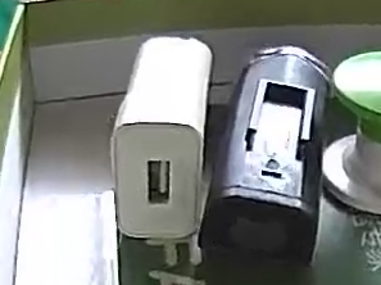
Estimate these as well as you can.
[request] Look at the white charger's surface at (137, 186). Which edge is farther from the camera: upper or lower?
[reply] the lower edge
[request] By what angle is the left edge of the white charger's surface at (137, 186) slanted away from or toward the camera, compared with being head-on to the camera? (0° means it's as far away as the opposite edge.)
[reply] away from the camera by 7 degrees
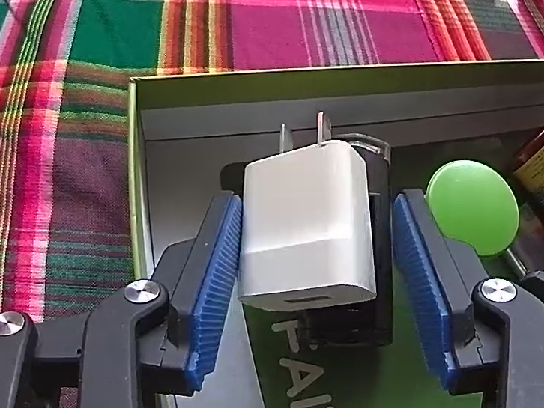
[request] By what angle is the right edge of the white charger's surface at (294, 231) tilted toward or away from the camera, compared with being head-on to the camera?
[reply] toward the camera by 26 degrees
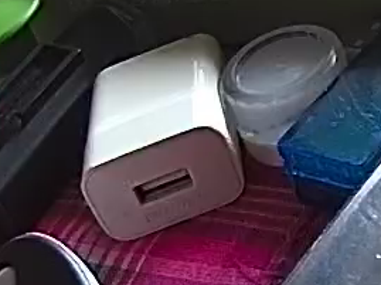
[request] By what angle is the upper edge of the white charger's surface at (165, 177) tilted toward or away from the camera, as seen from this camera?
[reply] toward the camera by 34 degrees
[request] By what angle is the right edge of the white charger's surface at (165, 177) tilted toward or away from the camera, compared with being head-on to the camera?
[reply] toward the camera by 5 degrees
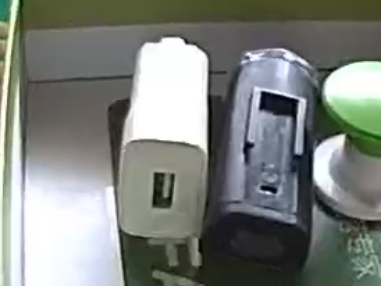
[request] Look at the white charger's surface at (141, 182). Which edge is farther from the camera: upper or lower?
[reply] the lower edge
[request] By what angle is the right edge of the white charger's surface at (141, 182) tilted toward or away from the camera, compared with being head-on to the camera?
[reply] toward the camera by 5 degrees
